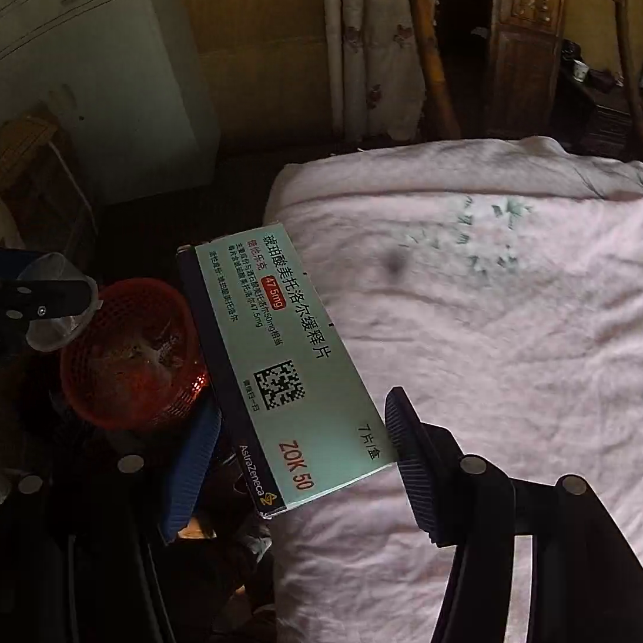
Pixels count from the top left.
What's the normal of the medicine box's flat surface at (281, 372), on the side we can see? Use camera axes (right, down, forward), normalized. x=0.07, y=-0.48, z=-0.88
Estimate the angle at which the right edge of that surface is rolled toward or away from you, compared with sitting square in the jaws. 1° away from me
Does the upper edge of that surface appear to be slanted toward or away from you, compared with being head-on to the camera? away from me
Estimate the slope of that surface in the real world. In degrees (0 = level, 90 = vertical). 5°
